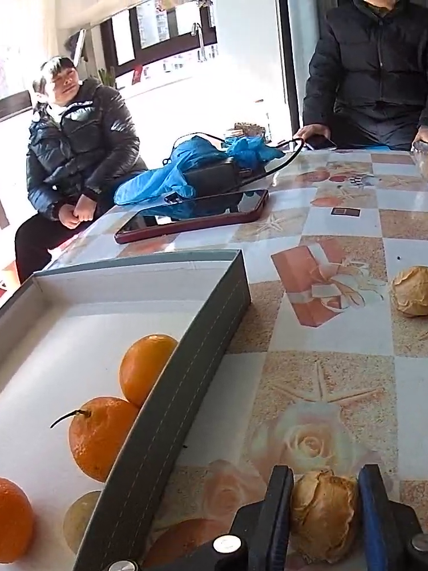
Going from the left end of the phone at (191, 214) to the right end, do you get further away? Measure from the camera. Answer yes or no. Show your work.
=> Ends: right (269, 203); left (114, 233)
Axis, left to right (right, down, forward): (0.95, -0.11, -0.29)
Result: no
